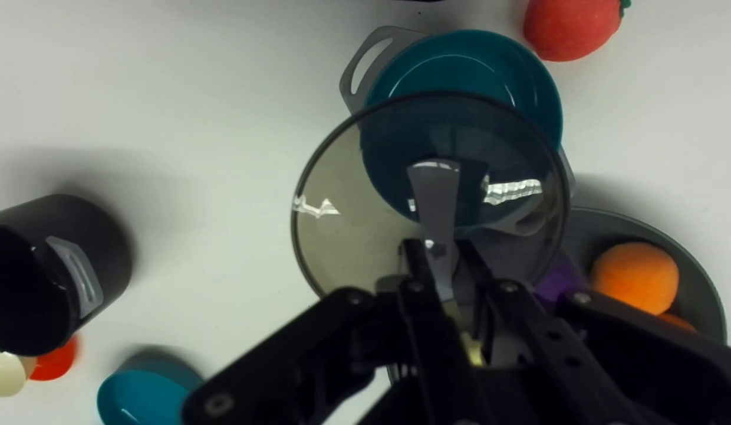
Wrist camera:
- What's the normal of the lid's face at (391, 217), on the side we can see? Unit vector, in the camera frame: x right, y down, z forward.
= x=-0.04, y=0.29, z=-0.96
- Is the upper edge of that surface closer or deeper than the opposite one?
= Closer
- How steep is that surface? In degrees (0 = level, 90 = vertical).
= 5 deg
